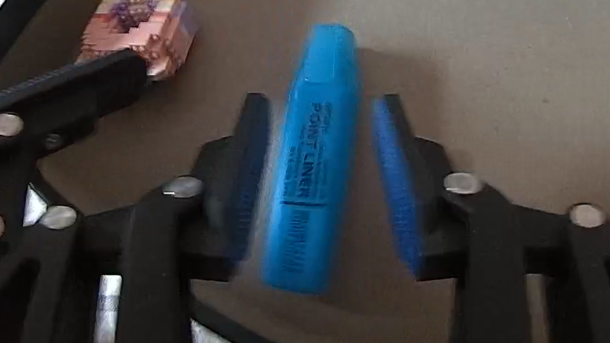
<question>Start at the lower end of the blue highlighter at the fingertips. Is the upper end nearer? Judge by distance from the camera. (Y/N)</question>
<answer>N</answer>
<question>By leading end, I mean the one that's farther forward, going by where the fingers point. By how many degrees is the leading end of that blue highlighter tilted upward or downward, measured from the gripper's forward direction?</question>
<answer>38 degrees up</answer>
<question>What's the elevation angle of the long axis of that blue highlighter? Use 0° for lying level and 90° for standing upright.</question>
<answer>1 degree</answer>
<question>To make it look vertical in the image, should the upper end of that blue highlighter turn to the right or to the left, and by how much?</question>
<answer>turn it 10 degrees left</answer>
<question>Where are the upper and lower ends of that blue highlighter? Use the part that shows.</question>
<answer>(336, 24) and (291, 291)</answer>
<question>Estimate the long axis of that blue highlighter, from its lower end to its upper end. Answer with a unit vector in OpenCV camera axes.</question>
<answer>[0.17, -0.96, 0.24]</answer>
